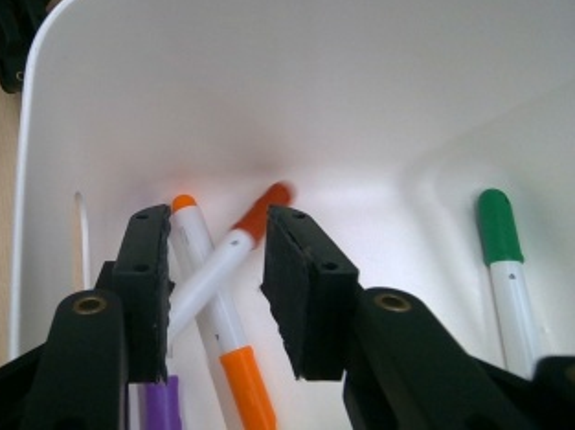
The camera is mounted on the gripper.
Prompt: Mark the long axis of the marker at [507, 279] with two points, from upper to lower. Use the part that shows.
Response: [490, 189] and [526, 377]

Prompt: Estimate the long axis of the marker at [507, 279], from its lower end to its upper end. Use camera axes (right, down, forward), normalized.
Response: x=-0.03, y=-0.96, z=0.27

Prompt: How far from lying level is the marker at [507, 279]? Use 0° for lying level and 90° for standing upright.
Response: 4°

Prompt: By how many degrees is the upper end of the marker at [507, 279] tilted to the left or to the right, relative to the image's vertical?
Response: 11° to the left

